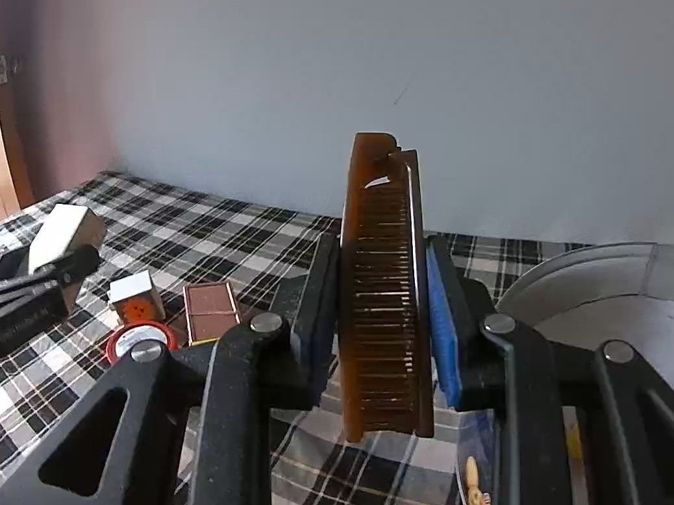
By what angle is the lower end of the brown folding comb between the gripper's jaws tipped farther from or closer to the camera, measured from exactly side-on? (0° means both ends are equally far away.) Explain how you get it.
Ends: lower (386,442); upper (383,132)
Axis, upper to lower (right, down, forward): x=-0.05, y=0.90, z=-0.43
Result: closer to the camera by 24 degrees
